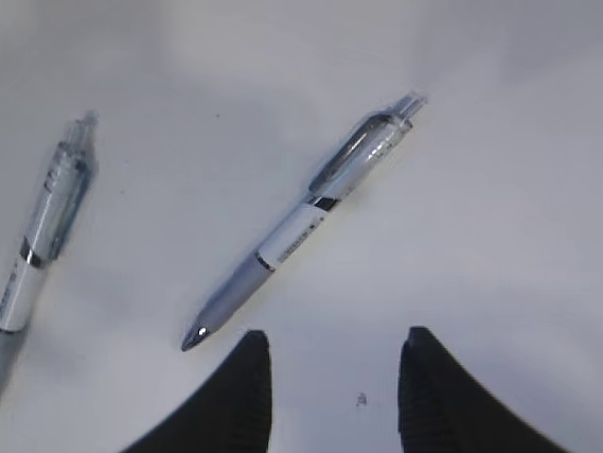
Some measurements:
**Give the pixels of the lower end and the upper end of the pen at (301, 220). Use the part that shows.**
(183, 351) and (416, 91)

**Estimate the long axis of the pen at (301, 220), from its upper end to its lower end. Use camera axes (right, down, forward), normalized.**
(-0.66, 0.73, 0.16)

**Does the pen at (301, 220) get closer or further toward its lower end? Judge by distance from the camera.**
Further

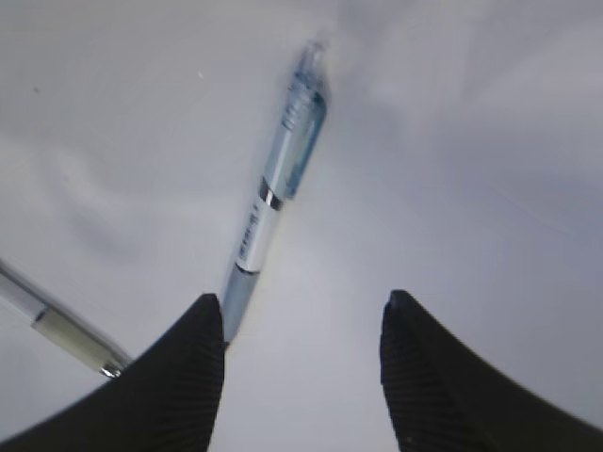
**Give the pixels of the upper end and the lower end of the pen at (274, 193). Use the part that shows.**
(327, 45) and (221, 341)

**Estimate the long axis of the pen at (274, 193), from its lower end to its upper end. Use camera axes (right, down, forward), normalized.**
(0.33, -0.85, -0.41)

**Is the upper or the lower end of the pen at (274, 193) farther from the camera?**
The lower end

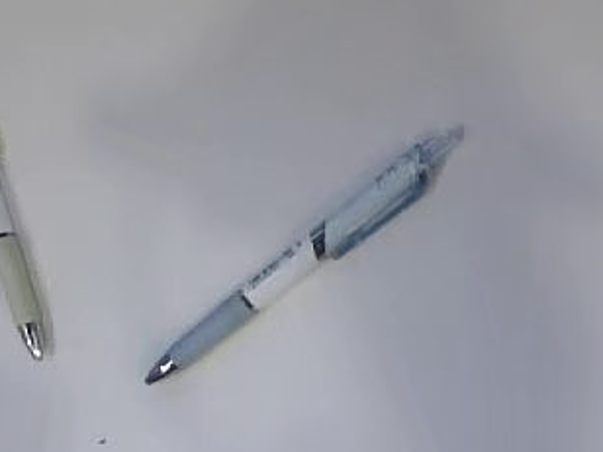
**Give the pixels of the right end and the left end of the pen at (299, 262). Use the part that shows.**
(467, 133) and (144, 381)

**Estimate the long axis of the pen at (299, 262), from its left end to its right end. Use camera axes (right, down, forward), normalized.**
(0.79, -0.60, -0.15)

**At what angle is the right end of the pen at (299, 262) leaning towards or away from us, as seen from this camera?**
Towards us by 10 degrees

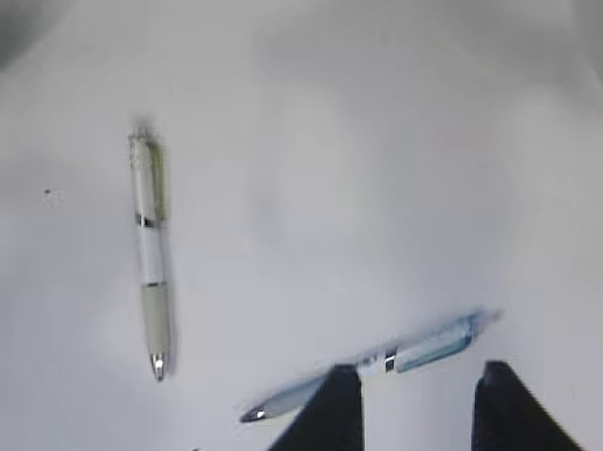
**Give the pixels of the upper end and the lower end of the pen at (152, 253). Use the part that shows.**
(143, 124) and (160, 380)

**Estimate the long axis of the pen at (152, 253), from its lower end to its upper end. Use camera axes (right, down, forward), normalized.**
(-0.07, -1.00, 0.05)

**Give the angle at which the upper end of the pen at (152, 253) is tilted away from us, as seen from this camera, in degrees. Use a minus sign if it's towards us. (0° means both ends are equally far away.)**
1

